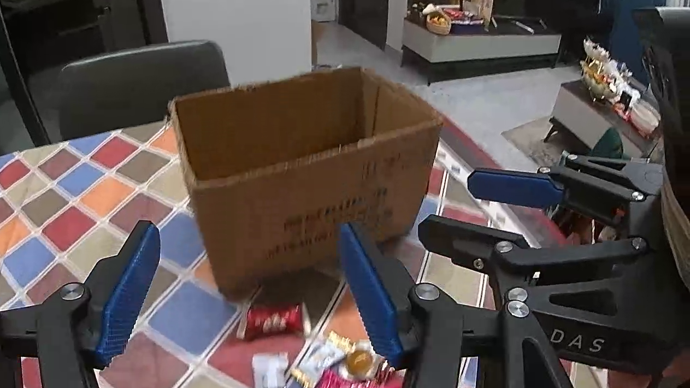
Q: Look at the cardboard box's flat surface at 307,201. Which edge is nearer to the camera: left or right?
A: the left edge
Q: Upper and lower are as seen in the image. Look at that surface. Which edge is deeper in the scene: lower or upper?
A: the lower edge
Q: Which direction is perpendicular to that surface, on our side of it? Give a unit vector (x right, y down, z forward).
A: x=0.47, y=0.64, z=-0.61
